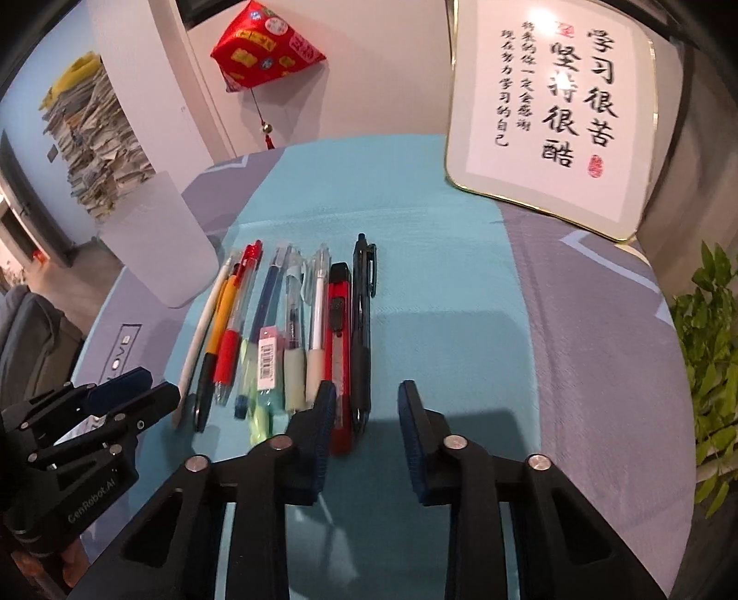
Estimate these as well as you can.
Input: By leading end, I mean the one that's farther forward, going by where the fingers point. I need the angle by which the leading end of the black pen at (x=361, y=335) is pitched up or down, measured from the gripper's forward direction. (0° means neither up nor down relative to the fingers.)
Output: 42° up
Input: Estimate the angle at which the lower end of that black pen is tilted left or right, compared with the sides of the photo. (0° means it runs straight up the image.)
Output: 3° left
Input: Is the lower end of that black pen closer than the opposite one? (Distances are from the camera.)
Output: yes
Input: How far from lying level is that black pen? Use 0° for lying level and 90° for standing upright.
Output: 1°
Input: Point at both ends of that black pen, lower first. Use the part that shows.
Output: (x=357, y=436) and (x=366, y=233)
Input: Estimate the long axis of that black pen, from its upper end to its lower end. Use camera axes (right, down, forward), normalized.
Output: (-0.03, 0.81, -0.59)
